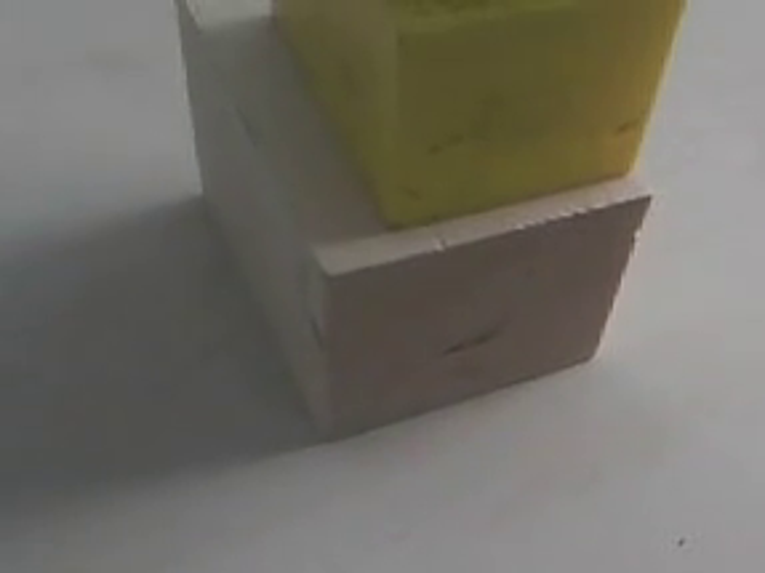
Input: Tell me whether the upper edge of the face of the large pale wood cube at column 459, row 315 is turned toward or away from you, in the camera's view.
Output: toward
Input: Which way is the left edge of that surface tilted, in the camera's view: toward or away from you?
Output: toward
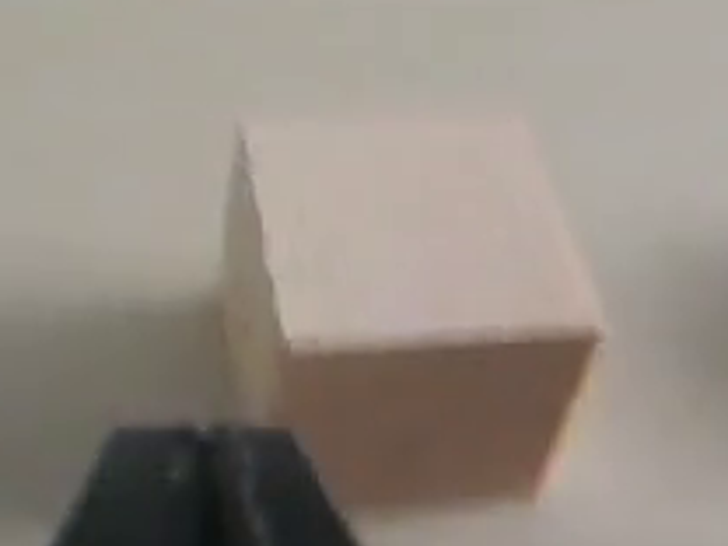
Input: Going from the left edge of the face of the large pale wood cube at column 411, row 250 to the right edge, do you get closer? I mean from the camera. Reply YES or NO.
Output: NO
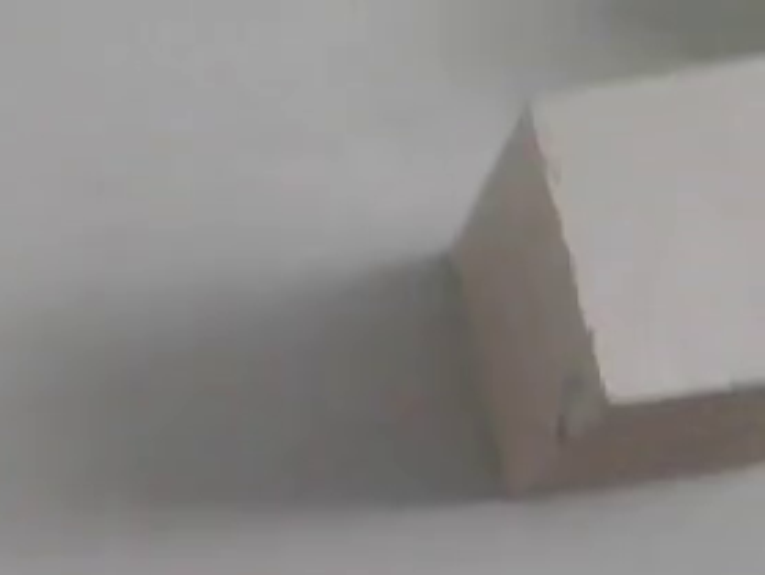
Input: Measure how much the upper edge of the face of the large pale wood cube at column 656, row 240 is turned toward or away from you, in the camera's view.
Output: away by 29 deg
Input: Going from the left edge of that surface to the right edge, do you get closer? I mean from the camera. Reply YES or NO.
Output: NO
